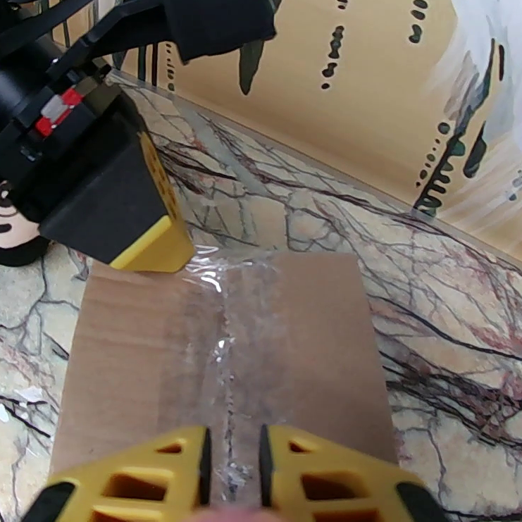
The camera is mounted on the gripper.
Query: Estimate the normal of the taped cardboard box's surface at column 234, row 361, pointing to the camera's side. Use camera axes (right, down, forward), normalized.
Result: (0.07, -0.64, -0.77)
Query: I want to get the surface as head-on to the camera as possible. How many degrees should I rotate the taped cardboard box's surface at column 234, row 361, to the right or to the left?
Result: Turn it to the left by 2°.
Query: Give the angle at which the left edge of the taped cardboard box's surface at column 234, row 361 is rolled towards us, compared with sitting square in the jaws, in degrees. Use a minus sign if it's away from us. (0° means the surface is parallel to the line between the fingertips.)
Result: 3
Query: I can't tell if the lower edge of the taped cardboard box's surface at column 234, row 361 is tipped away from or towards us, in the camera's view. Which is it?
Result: Towards us.
